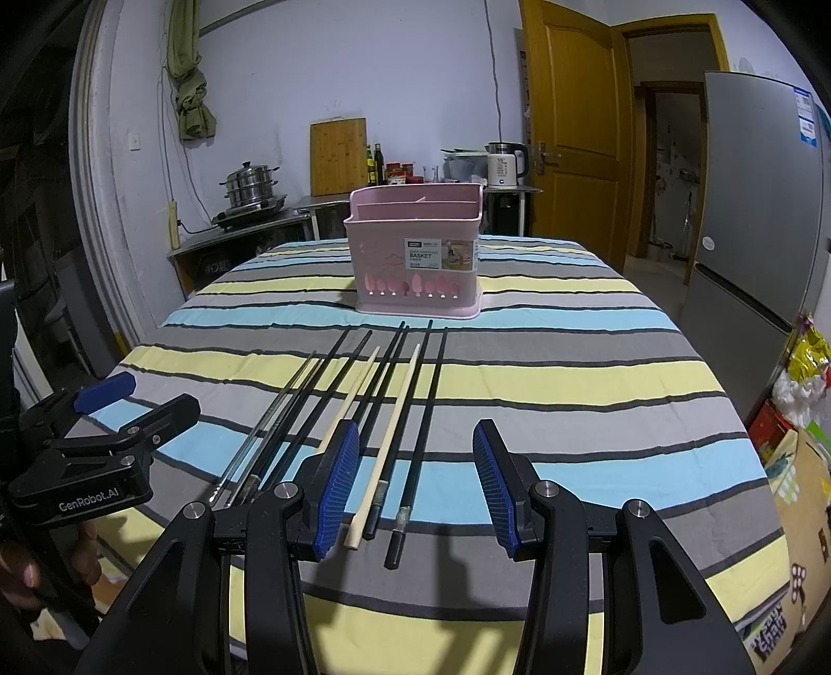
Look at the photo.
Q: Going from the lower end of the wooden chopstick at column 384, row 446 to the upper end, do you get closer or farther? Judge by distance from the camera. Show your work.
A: Ends: upper column 419, row 343; lower column 350, row 548
Axis, lower to upper (right, down, forward): (0.19, -0.54, 0.82)
Result: farther
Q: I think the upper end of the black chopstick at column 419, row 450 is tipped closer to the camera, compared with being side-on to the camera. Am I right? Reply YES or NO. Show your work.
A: Ends: upper column 446, row 328; lower column 389, row 569
Axis, lower to upper (right, down, forward): (0.19, -0.54, 0.82)
Result: NO
